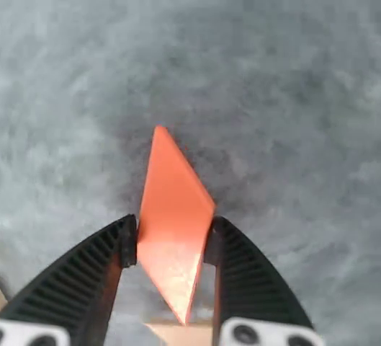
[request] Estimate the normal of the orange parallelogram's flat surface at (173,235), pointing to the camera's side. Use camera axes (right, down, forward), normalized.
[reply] [-0.26, 0.17, -0.95]
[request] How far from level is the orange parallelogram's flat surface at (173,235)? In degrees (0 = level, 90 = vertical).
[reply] 15°
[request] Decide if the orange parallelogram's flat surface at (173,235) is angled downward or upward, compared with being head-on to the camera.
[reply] down
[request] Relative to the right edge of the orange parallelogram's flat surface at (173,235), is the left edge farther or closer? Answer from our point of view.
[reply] farther
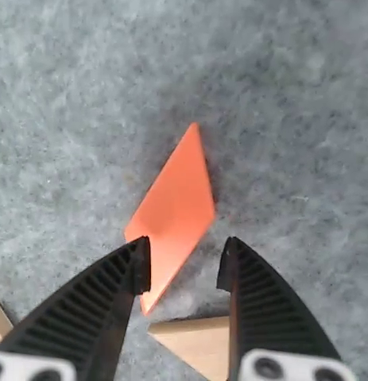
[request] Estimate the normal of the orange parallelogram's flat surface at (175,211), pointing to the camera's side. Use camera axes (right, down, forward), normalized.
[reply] [-0.24, 0.07, -0.97]
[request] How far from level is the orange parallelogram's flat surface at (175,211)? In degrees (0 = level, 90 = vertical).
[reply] 5°
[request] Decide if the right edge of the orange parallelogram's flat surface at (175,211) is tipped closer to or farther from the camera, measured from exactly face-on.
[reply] closer
